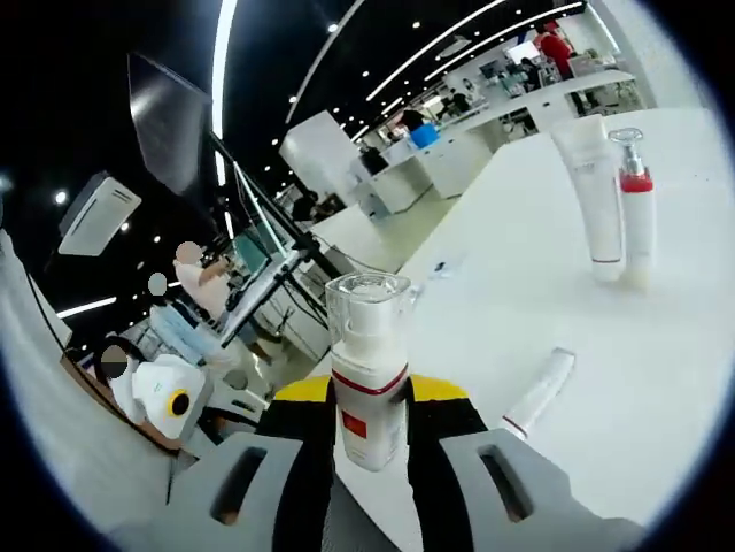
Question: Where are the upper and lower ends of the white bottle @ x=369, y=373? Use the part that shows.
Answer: x=364, y=272 and x=374, y=471

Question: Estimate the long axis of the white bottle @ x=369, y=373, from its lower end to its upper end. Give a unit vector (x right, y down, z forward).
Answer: [-0.04, -0.95, -0.30]

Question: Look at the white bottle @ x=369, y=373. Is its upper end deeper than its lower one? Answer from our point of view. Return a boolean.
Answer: False

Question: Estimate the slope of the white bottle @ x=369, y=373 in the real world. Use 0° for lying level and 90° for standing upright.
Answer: 55 degrees

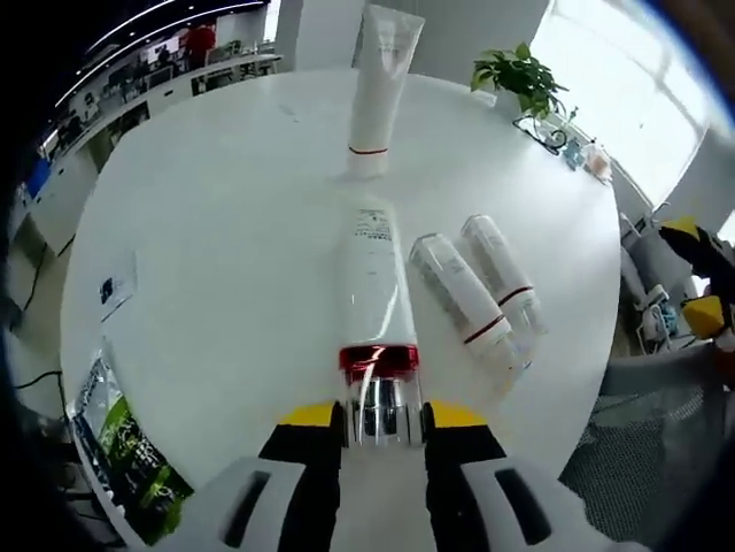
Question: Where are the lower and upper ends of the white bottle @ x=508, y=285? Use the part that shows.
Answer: x=541, y=355 and x=469, y=218

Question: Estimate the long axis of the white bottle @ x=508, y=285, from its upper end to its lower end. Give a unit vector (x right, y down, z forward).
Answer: [0.29, 0.84, -0.46]

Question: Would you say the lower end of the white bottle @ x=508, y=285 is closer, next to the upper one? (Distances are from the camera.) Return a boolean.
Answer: True

